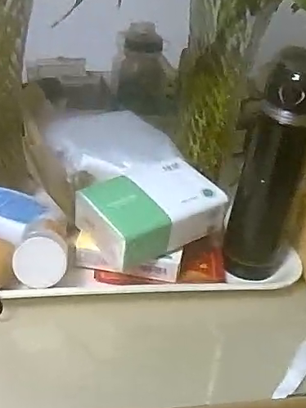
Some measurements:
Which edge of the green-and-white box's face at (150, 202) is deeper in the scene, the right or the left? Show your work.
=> Normal (right, down, forward): x=0.12, y=-0.77, z=-0.63
Result: The right edge.
